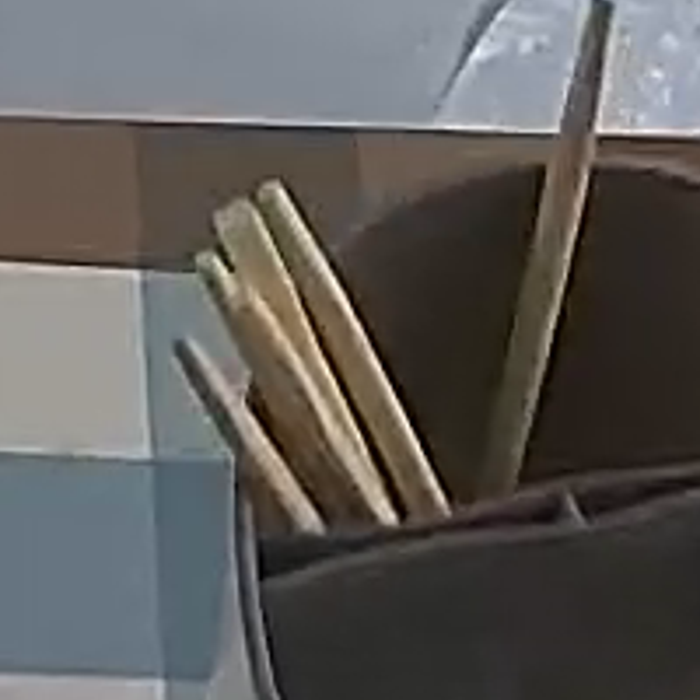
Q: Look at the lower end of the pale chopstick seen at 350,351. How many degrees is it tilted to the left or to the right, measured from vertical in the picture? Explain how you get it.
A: Ends: lower 434,518; upper 266,184
Result: right by 27°
